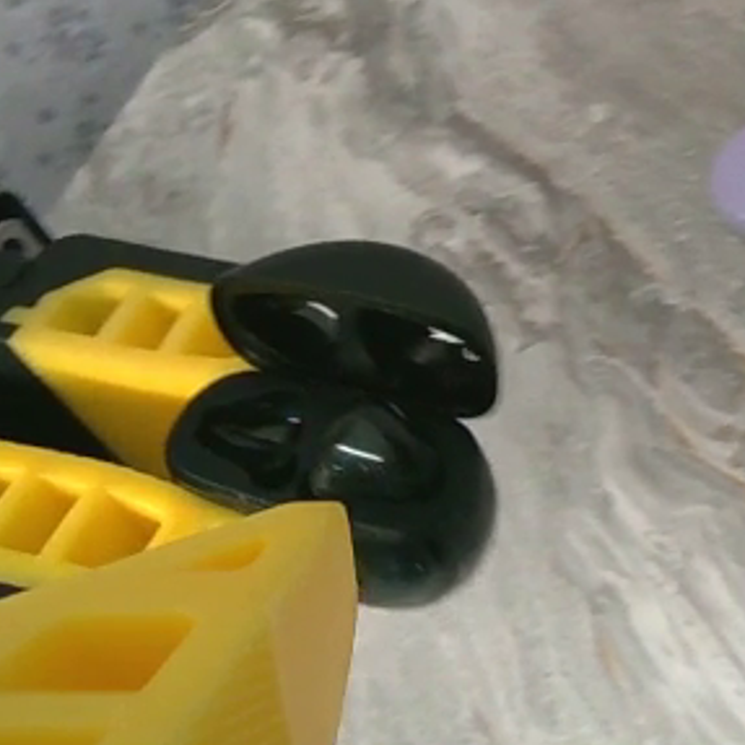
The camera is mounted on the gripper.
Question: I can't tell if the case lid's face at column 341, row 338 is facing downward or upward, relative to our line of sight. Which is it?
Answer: Down.

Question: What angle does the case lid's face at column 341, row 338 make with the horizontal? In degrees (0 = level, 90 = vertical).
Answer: 46°.

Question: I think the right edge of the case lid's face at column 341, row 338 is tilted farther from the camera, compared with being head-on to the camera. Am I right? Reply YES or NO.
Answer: NO

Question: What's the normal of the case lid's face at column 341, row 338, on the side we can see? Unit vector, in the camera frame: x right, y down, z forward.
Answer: x=-0.42, y=0.48, z=-0.77

